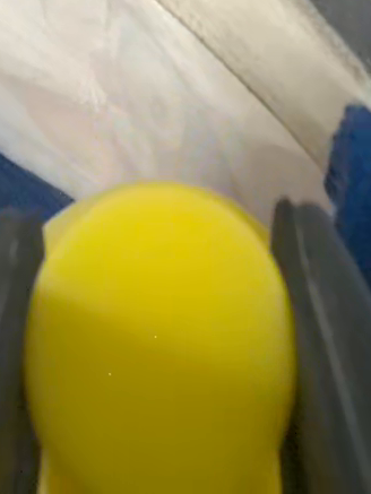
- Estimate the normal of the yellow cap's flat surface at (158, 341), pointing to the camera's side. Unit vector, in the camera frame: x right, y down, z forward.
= x=0.07, y=-0.21, z=-0.98
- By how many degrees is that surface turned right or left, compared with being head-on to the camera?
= 2 deg right.
